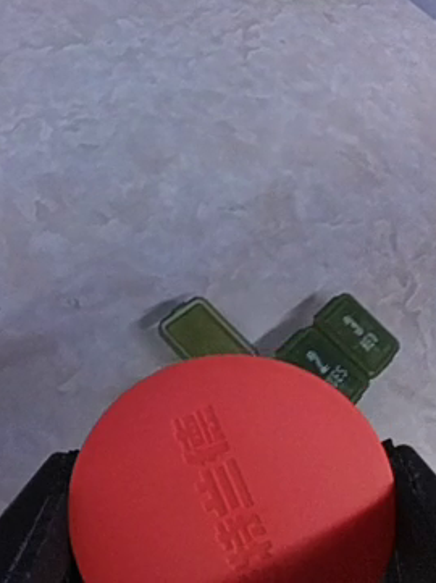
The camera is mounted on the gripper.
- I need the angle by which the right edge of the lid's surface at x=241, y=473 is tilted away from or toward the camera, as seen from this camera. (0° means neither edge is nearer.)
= away by 2 degrees
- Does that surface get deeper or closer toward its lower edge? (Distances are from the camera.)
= closer
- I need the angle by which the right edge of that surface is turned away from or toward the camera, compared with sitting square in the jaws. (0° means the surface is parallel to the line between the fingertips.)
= away by 1 degree
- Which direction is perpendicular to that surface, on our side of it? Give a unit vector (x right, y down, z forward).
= x=-0.01, y=-0.49, z=-0.87
